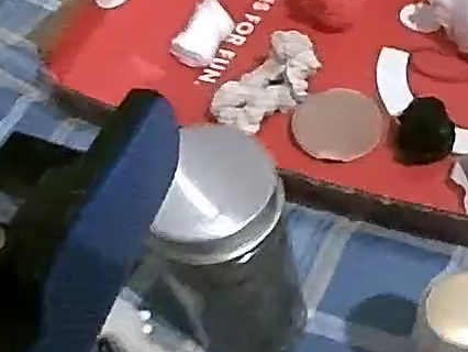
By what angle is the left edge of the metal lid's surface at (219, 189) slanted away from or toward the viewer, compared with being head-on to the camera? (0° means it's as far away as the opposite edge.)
12 degrees away from the viewer
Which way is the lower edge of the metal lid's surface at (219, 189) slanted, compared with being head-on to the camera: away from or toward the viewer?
toward the viewer
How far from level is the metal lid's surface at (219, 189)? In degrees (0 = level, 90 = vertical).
1 degree
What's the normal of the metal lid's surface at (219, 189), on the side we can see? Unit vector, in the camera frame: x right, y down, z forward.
[-0.15, -0.61, -0.78]
